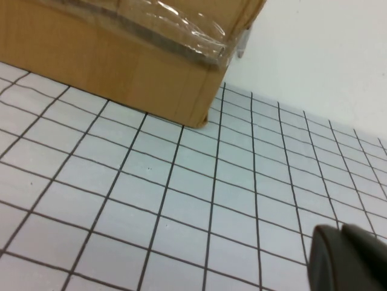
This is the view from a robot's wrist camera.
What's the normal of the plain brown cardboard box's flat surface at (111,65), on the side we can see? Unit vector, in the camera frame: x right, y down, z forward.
[-0.09, 0.62, -0.78]
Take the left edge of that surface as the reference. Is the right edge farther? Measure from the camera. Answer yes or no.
No
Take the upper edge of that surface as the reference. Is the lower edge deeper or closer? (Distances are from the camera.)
Deeper
